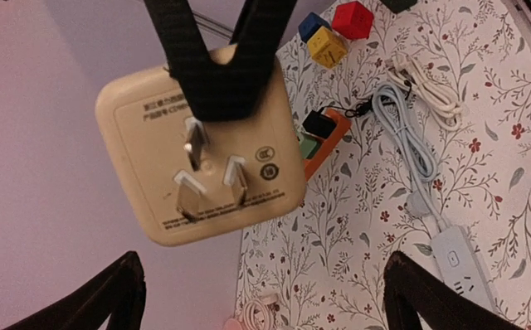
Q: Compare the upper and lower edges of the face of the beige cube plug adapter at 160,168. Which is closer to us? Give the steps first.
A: Normal (right, down, forward): (0.17, 0.36, -0.92)
Result: Upper.
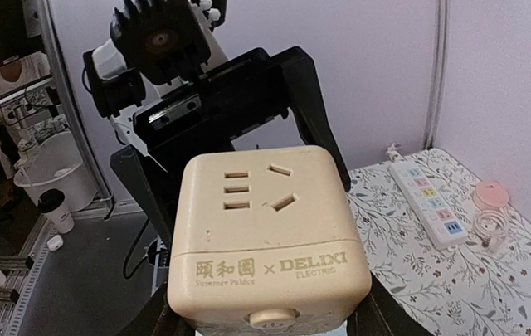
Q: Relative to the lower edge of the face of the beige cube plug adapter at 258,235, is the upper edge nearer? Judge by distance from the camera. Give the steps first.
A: Normal (right, down, forward): (-0.05, -0.69, -0.72)
Result: No.
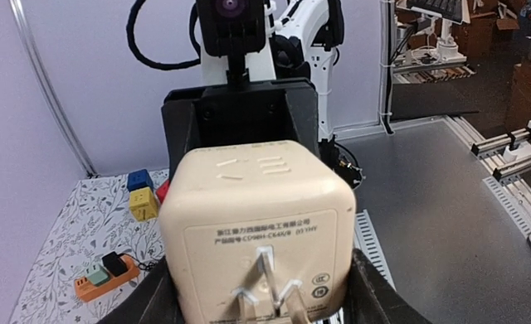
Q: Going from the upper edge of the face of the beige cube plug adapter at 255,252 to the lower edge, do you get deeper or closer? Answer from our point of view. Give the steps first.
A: Normal (right, down, forward): (0.15, 0.26, -0.95)
Result: Deeper.
